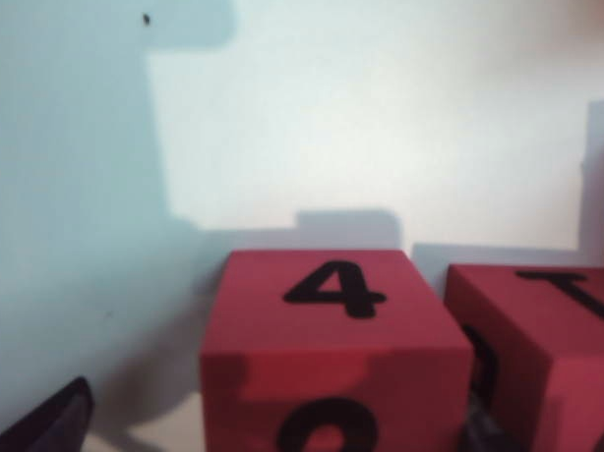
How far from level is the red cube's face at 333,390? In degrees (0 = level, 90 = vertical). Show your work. Normal (right, down, forward): x=0.06, y=0.27, z=-0.96
Up: x=0.09, y=0.30, z=-0.95
Result: 2 deg.
